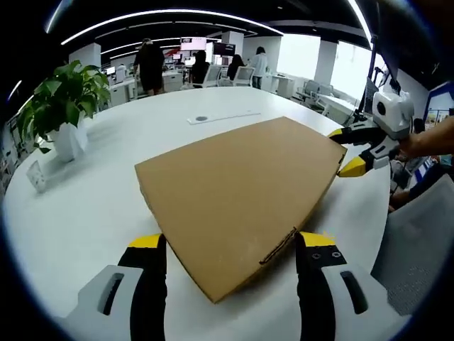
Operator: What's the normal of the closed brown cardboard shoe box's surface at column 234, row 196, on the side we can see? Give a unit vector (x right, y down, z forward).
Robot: [0.06, -0.74, -0.67]
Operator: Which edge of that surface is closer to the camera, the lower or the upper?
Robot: The lower edge
